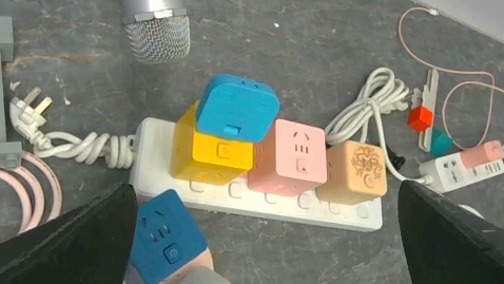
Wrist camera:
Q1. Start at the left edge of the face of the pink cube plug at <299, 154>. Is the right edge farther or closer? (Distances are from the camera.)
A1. Farther.

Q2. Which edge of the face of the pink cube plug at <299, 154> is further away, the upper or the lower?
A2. The upper edge.

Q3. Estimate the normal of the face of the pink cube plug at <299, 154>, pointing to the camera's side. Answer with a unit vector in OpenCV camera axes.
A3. x=0.45, y=-0.34, z=-0.83

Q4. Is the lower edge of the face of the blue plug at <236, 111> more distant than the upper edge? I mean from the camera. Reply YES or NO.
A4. YES

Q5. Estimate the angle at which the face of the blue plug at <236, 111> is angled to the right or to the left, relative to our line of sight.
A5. To the right by 12°.

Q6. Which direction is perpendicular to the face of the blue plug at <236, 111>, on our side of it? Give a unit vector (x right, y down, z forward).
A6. x=0.19, y=0.63, z=-0.75

